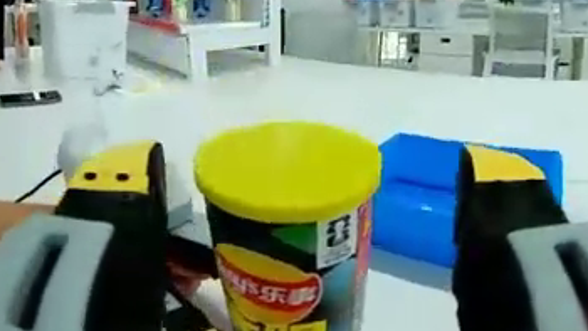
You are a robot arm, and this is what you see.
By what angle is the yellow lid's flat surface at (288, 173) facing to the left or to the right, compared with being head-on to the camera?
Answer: 2 degrees left
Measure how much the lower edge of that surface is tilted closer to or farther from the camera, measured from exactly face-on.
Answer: 59 degrees closer
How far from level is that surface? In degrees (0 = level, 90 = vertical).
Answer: 2 degrees
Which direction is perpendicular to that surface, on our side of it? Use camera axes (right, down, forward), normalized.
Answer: (-0.01, -0.87, -0.50)
